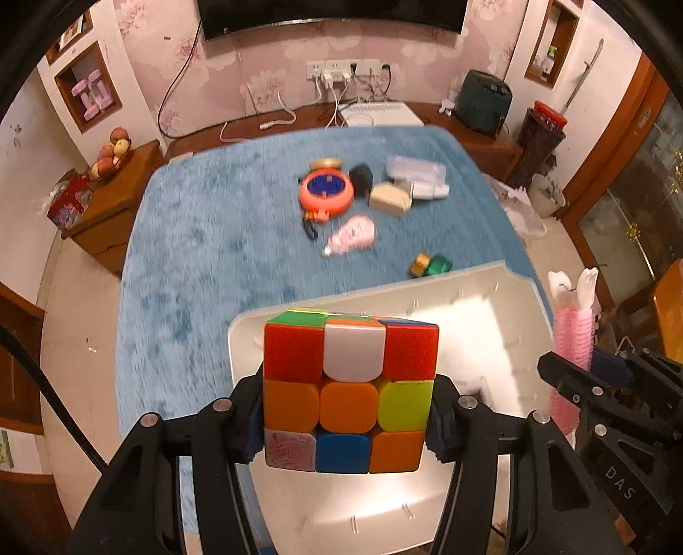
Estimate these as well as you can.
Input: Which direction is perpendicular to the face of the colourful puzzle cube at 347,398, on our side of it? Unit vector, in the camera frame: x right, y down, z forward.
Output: [0.05, -0.07, -1.00]
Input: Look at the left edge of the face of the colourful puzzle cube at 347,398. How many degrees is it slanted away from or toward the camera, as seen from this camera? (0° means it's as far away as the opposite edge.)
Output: 4° toward the camera
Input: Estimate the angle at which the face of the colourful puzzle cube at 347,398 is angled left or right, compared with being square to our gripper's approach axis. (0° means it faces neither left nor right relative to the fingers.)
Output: 2° right
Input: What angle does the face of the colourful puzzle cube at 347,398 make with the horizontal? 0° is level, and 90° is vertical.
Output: 22°
